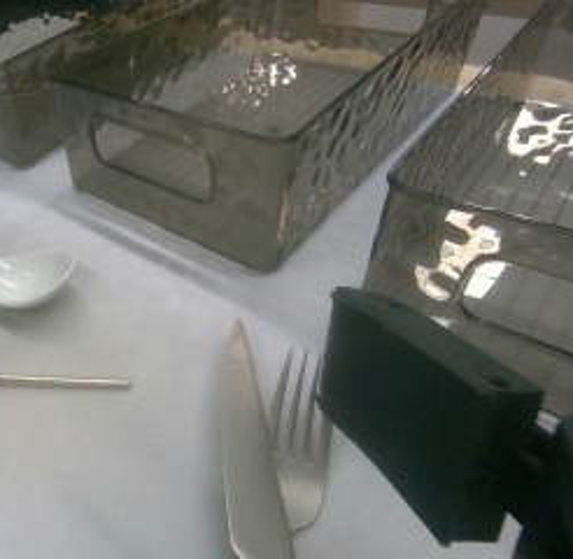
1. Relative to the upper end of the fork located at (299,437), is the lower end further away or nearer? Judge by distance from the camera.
Nearer
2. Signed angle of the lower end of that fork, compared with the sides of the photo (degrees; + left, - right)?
-3
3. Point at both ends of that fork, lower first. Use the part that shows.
(304,533) and (295,350)
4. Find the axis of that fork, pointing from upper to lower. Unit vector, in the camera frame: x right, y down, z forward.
x=0.03, y=0.68, z=-0.74
